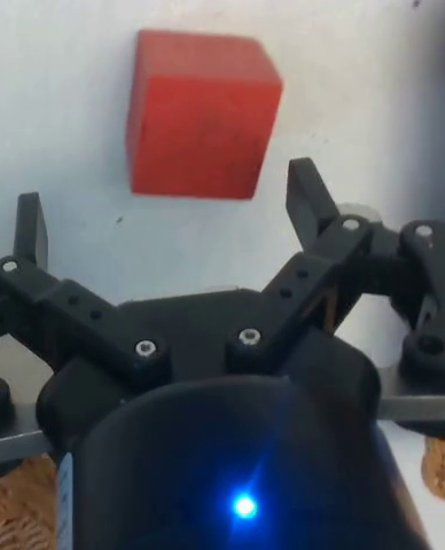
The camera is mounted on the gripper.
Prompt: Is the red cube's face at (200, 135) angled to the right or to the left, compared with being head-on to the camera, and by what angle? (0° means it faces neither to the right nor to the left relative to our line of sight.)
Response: 8 degrees right

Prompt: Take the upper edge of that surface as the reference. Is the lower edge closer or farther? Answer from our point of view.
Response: Farther

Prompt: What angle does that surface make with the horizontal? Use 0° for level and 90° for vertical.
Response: 4 degrees

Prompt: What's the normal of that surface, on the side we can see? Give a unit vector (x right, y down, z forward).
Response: (0.14, 0.61, -0.78)

